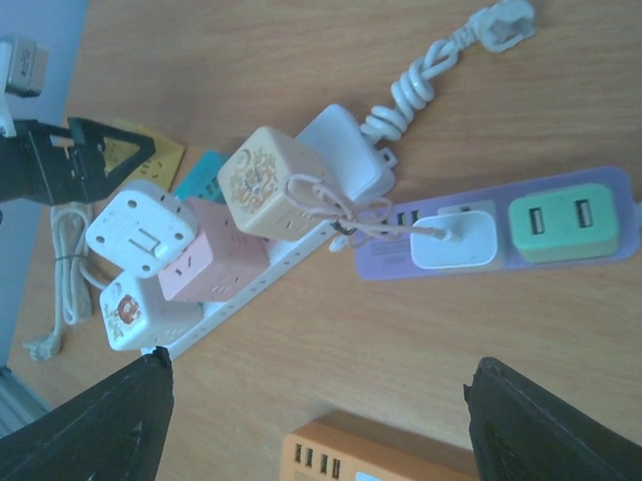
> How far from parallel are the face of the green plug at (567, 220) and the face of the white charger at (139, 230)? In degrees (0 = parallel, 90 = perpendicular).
58 degrees
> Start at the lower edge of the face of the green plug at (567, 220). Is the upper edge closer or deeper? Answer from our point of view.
deeper
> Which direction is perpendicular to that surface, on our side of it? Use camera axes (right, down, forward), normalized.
x=-0.57, y=-0.17, z=-0.81
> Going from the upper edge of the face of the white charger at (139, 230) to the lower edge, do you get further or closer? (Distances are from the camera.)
further
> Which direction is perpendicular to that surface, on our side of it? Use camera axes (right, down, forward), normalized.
x=0.05, y=0.59, z=-0.81
